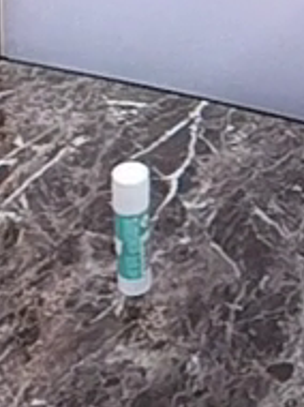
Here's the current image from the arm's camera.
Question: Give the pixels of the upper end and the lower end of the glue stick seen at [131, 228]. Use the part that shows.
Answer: [130, 161] and [135, 295]

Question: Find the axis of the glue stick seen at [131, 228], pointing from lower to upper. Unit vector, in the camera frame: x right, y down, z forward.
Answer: [-0.02, -0.82, -0.57]

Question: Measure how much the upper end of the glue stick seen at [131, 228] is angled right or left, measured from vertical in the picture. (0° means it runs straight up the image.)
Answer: 2° left

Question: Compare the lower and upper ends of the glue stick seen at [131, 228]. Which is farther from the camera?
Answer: Lower

